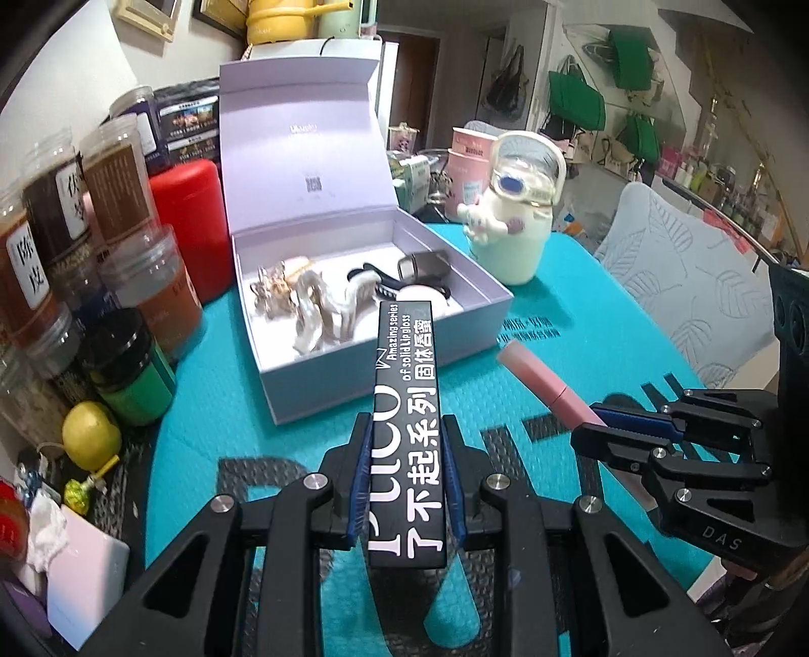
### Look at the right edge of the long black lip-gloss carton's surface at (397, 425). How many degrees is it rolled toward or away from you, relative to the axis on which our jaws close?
toward by 1°

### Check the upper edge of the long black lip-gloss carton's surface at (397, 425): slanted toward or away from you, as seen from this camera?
away

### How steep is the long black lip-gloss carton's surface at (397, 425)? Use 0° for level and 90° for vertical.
10°

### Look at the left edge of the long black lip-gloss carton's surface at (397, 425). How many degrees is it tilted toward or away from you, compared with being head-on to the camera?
away by 1°

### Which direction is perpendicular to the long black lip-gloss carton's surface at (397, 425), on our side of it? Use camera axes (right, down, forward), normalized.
(0.00, -0.66, -0.75)

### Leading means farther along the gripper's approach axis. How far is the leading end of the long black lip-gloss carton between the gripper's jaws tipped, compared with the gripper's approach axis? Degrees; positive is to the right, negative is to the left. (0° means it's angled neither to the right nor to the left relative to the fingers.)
1

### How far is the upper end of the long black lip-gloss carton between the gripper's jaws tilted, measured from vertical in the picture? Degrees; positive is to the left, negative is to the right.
0

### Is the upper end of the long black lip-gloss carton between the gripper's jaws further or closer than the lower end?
further

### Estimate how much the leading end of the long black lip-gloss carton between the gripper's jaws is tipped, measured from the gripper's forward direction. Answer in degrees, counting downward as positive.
-36

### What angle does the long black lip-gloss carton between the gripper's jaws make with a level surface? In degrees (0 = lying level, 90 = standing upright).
7°

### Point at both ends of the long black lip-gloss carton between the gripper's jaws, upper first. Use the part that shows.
(407, 301) and (406, 569)

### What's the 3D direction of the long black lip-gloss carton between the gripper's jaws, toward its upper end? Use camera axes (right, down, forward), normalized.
(0.00, -0.75, 0.66)

